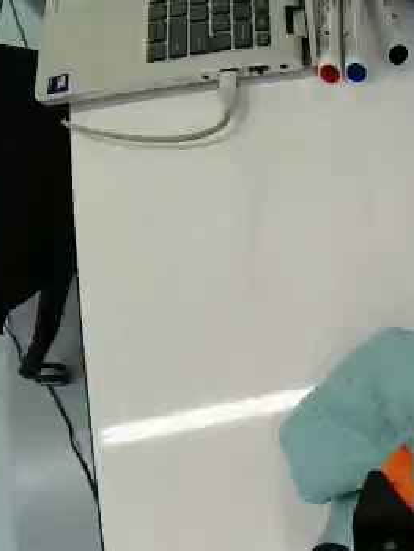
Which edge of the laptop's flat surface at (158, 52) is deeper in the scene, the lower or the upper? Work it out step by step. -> Normal (right, down, forward): x=-0.46, y=-0.38, z=-0.80
Result: Upper
